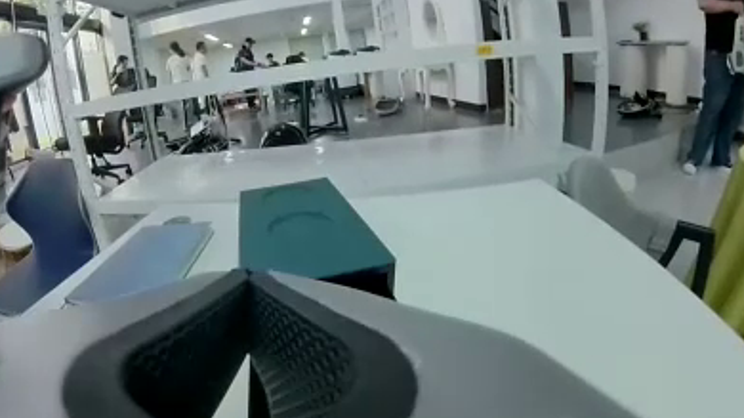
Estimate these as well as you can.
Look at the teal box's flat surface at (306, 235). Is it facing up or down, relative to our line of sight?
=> up
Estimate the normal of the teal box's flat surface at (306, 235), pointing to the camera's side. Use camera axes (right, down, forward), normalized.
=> x=0.00, y=-0.88, z=-0.47
